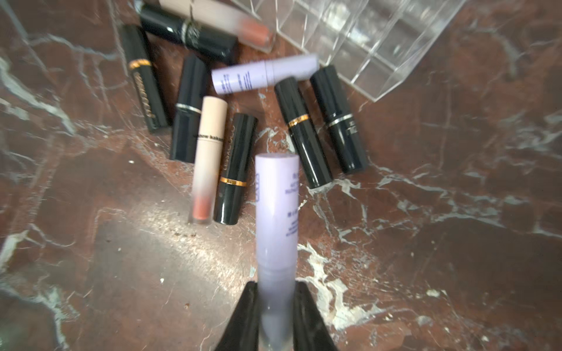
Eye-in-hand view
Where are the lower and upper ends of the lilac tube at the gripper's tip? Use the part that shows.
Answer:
column 275, row 350 and column 279, row 153
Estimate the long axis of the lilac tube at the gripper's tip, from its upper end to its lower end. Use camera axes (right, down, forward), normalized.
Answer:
x=-0.02, y=0.99, z=0.17
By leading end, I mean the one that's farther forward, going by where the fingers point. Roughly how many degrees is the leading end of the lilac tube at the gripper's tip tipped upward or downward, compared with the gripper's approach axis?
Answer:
74 degrees upward
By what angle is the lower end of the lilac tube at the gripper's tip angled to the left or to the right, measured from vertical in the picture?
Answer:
1 degree to the left
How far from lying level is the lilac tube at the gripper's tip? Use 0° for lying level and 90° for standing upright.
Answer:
10 degrees
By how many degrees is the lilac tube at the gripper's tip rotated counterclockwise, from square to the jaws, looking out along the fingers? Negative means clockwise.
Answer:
-1
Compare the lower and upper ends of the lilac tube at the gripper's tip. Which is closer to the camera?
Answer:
the upper end
